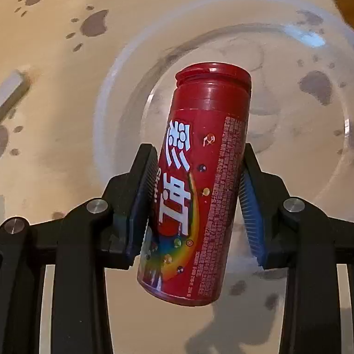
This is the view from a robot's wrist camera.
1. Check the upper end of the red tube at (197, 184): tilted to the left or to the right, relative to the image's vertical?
Right.
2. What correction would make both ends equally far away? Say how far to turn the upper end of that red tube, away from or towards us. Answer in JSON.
{"turn": "none", "degrees": 0}
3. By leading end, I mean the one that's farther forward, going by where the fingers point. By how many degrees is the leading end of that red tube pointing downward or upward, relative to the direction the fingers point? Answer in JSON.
{"direction": "up", "degrees": 54}
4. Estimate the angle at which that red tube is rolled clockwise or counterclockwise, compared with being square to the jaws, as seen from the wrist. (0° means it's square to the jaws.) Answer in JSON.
{"direction": "CW", "degrees": 13}
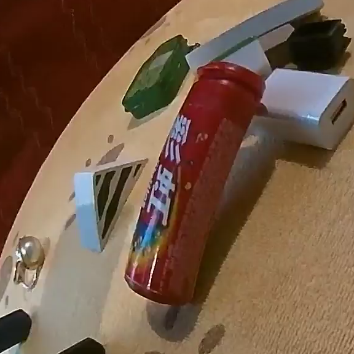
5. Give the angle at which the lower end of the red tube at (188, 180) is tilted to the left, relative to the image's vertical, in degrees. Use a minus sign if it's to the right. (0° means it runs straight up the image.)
22
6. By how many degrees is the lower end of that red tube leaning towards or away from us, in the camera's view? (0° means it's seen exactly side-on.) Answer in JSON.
{"direction": "towards", "degrees": 5}
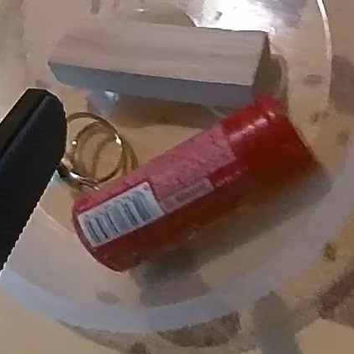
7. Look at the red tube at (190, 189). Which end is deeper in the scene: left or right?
Left.
